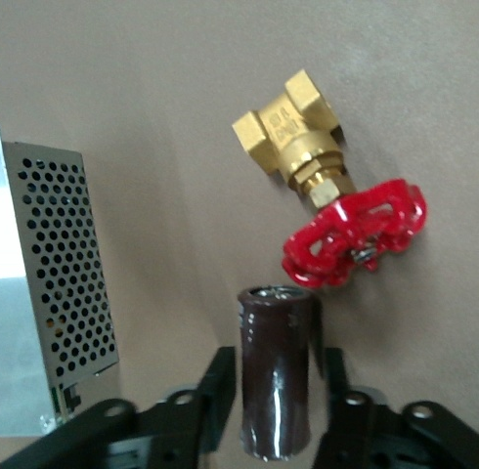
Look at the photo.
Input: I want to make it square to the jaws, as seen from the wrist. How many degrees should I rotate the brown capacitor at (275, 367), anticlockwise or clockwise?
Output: Turn it 3° anticlockwise
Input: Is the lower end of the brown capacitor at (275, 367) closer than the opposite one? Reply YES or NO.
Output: NO
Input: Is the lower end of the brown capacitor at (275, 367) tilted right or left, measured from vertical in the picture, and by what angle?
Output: 2° left
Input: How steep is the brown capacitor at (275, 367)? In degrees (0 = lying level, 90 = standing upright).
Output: 0°
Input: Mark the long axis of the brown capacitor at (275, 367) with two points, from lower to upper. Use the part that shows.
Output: (272, 460) and (277, 285)
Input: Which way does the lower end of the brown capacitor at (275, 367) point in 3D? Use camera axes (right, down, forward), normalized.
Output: x=-0.02, y=1.00, z=0.08
